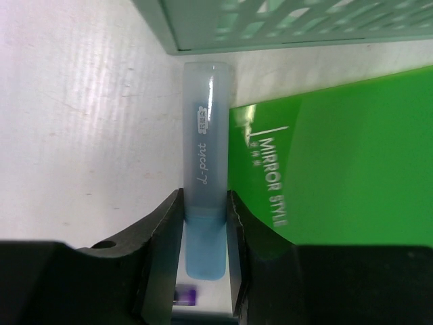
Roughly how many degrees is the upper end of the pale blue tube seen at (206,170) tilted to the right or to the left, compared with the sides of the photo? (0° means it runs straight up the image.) 1° right
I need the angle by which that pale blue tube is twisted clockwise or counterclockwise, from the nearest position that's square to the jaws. 1° CW
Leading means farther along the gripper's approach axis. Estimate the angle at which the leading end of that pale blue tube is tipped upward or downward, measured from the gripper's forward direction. 51° up
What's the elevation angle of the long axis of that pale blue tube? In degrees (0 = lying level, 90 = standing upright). 2°
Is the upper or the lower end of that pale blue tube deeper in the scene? Lower
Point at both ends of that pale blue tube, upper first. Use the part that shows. (208,62) and (205,279)
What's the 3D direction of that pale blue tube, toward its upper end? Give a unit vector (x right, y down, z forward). [0.02, -0.98, -0.20]
